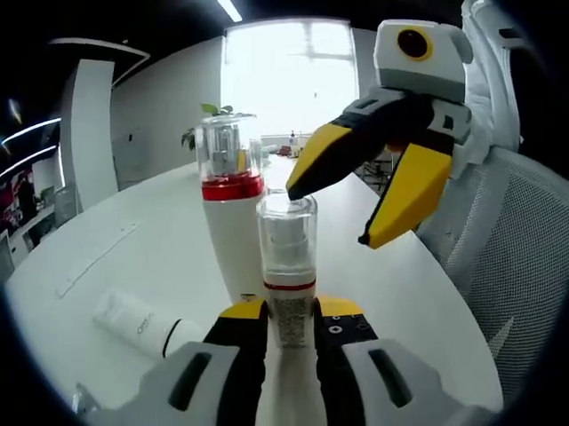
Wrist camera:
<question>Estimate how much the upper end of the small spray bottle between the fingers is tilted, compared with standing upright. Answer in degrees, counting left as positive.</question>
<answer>1</answer>
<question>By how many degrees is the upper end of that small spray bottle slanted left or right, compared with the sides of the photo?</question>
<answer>3 degrees left.</answer>
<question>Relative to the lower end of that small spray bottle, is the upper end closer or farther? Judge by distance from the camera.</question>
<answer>Closer.</answer>
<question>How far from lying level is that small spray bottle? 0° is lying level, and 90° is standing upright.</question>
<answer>84 degrees.</answer>
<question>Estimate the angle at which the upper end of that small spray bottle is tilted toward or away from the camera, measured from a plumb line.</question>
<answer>6 degrees away.</answer>
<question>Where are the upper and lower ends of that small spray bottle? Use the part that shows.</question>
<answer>(285, 191) and (293, 347)</answer>
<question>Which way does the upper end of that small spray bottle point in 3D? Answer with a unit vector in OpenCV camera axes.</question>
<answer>[-0.05, -0.95, -0.31]</answer>
